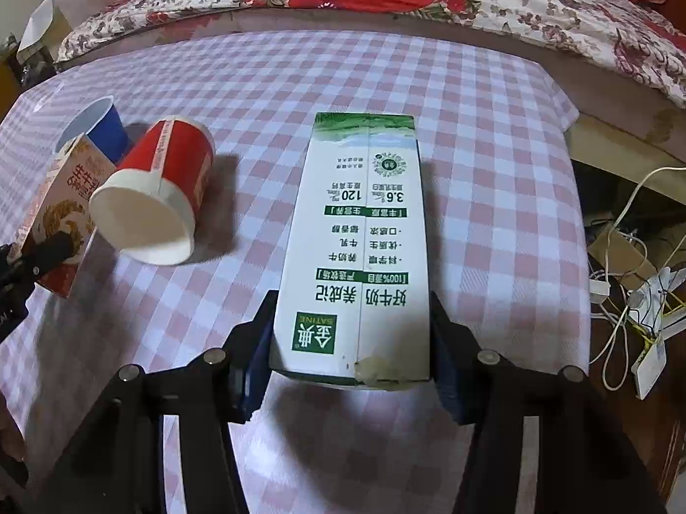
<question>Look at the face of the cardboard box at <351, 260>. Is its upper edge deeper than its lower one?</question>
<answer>Yes</answer>
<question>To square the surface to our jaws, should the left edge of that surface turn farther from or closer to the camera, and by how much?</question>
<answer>Turn it 3 degrees closer to the camera</answer>
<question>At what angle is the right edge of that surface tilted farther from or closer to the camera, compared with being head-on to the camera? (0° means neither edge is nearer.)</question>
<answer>3 degrees closer</answer>
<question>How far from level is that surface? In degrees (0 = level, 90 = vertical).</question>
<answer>2 degrees</answer>
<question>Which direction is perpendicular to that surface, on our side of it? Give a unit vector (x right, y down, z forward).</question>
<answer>x=-0.07, y=-0.44, z=-0.89</answer>
